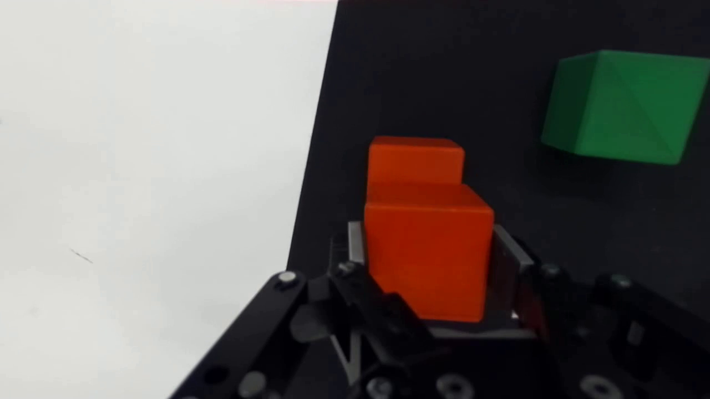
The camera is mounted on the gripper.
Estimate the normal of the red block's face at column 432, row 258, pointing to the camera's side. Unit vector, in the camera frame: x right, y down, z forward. (-0.09, 0.27, -0.96)
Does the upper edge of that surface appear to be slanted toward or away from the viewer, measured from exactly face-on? Toward the viewer
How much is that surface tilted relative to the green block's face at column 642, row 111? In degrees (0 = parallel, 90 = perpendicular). 3 degrees
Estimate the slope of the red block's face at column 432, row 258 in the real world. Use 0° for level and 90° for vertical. 2 degrees
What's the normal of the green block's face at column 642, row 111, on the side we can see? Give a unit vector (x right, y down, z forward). (-0.14, 0.28, -0.95)
